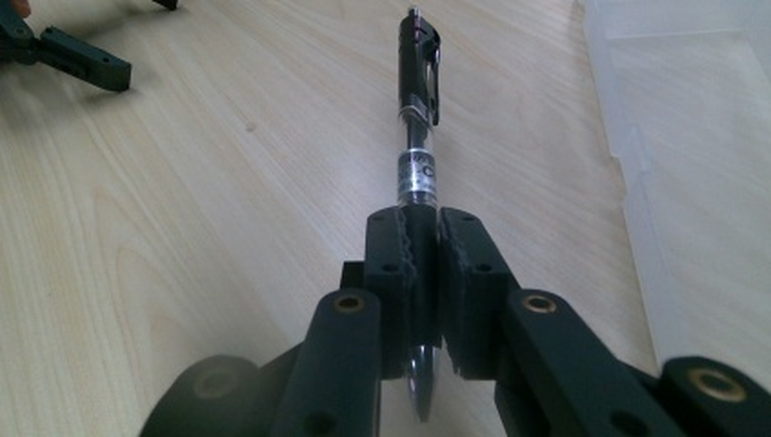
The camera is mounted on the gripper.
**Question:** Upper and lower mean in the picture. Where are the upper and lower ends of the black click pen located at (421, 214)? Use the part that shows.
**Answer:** (417, 7) and (425, 419)

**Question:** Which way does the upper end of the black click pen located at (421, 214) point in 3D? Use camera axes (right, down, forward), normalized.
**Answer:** x=0.02, y=-0.91, z=0.41

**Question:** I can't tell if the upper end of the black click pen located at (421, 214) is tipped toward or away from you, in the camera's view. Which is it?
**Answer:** away from me

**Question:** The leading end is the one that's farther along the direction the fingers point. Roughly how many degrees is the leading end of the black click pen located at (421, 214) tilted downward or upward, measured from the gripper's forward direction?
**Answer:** upward by 48 degrees

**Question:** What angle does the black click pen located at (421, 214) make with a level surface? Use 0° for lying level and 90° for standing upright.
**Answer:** 6 degrees

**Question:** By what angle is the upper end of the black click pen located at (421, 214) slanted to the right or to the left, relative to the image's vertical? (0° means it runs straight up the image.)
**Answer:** to the left by 1 degree

